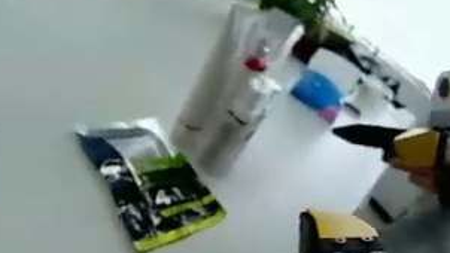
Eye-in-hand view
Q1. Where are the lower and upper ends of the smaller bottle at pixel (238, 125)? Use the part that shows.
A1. (205, 171) and (269, 77)

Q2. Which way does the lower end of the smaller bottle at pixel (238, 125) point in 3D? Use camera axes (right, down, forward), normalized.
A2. (-0.51, 0.77, 0.39)

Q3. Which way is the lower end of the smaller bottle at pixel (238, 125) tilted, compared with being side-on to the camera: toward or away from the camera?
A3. Away from the camera

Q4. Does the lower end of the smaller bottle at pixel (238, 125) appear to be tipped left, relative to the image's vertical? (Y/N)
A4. Y

